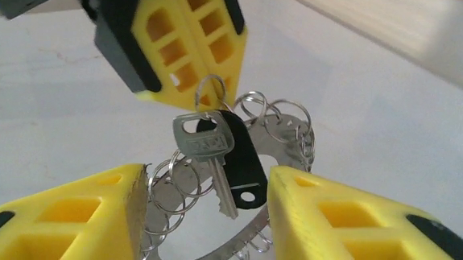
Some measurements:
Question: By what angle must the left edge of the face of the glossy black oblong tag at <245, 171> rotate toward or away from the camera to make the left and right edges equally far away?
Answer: turn it 3° toward the camera

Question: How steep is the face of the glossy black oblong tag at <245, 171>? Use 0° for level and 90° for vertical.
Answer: 77°

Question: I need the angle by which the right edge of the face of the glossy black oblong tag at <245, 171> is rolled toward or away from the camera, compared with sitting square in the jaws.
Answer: 8° toward

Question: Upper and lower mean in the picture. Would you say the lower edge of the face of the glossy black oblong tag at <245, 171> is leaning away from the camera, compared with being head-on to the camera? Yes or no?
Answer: yes

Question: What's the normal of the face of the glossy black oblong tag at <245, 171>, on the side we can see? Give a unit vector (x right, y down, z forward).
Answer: x=-0.08, y=0.48, z=-0.87

